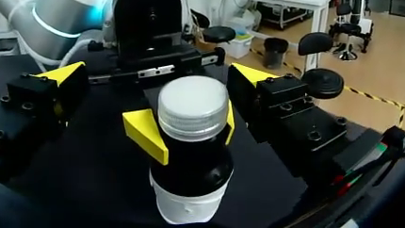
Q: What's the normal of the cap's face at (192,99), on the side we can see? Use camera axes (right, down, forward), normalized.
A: [0.01, -0.62, -0.78]
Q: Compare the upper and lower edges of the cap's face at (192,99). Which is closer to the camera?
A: lower
